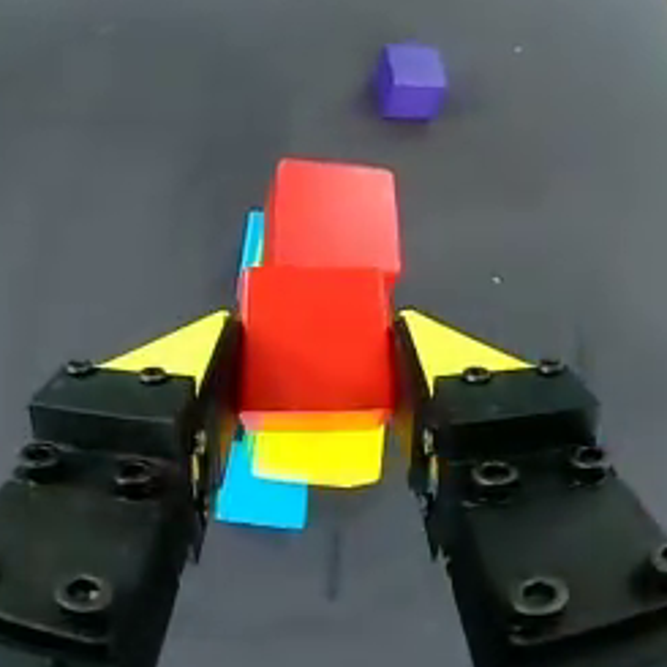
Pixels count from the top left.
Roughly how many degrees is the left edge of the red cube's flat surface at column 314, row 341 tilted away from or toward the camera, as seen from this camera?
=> Toward by 3 degrees.
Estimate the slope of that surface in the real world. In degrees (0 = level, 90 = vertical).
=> 5 degrees.
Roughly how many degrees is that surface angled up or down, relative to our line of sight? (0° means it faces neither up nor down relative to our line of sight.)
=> Up by 16 degrees.
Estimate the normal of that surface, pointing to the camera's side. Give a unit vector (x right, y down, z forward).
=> (0.09, -0.29, -0.95)
